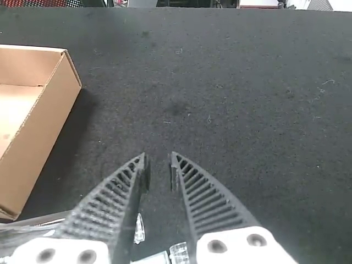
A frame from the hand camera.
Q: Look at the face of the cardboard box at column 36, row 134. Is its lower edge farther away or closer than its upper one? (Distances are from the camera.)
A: Farther away.
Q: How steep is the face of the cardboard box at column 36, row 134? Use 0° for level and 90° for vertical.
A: 88°.
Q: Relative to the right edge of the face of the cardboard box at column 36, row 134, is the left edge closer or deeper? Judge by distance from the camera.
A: Closer.
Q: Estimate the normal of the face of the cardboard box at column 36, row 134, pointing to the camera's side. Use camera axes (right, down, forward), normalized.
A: [0.99, 0.09, -0.06]
